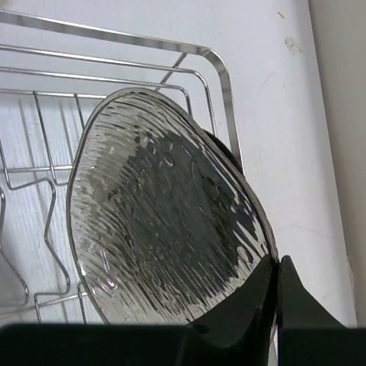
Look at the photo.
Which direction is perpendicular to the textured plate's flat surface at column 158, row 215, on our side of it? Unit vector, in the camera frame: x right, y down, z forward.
x=-0.67, y=0.06, z=-0.74

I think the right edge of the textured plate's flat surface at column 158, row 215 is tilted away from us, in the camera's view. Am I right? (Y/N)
N

